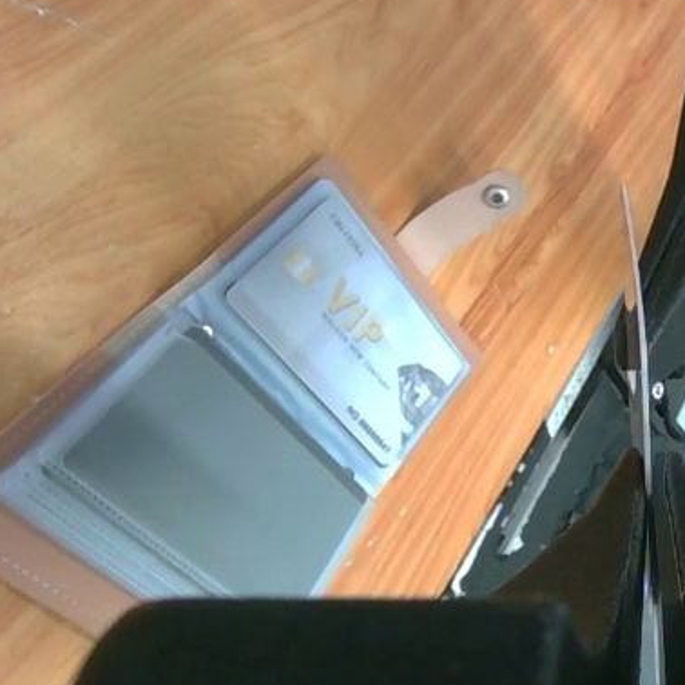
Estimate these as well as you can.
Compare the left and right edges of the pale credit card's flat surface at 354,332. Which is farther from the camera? Right.
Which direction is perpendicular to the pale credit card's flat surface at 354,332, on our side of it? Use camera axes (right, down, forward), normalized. (0.56, -0.01, -0.83)
